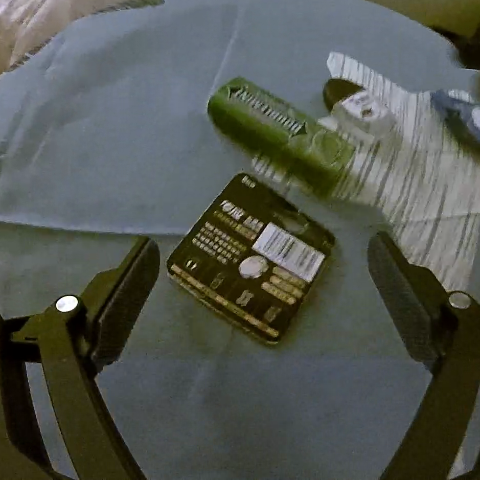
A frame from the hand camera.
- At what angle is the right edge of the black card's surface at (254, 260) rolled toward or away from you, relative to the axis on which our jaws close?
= away from me by 10 degrees
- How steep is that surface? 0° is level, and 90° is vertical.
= 1 degree
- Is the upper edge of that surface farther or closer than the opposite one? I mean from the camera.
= farther
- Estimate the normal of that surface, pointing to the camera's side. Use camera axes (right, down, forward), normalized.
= [0.12, -0.34, -0.93]
